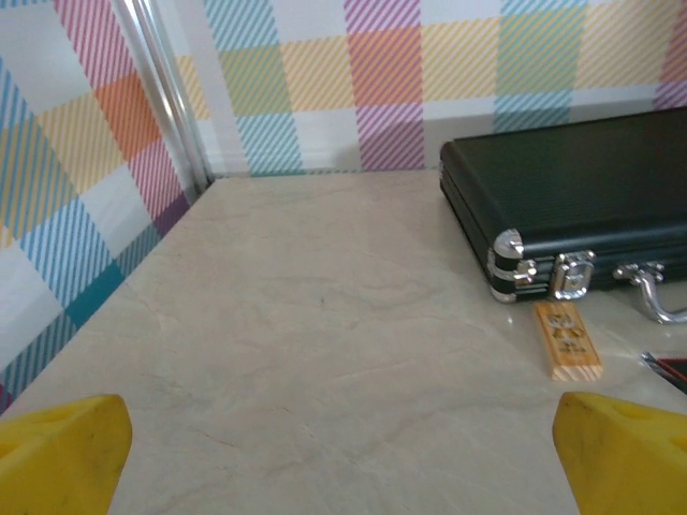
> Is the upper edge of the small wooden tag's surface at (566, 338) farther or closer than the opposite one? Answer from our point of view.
farther
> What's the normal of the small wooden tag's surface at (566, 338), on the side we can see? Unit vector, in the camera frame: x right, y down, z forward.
(-0.14, -0.79, -0.60)
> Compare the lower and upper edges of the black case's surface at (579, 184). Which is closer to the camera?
the lower edge
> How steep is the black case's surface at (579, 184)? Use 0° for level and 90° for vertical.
1 degree
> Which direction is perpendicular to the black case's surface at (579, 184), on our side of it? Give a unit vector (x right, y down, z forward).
(-0.13, -0.79, -0.60)
